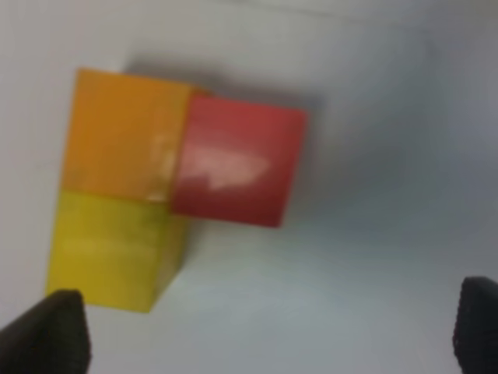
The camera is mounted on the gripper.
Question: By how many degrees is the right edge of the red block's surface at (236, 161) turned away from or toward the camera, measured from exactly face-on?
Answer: toward by 4°

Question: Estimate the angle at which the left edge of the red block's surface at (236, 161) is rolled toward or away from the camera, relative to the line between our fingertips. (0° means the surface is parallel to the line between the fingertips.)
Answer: away by 2°

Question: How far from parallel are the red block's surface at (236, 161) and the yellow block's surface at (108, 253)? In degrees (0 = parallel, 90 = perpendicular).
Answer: 3°

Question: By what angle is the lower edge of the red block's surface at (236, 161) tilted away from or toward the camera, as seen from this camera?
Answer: away by 3°

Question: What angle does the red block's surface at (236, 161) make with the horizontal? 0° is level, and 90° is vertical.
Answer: 3°

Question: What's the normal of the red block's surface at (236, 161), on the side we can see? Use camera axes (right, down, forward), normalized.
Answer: [-0.04, 0.11, -0.99]

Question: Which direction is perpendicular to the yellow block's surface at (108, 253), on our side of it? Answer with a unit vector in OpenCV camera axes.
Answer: [-0.07, 0.08, -0.99]

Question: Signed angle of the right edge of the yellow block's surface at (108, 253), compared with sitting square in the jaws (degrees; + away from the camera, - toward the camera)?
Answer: -4

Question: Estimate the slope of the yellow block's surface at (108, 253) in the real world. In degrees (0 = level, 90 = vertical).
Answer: 3°

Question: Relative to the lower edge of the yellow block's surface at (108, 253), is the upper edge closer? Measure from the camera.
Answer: yes

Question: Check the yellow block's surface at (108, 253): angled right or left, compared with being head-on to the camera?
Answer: left

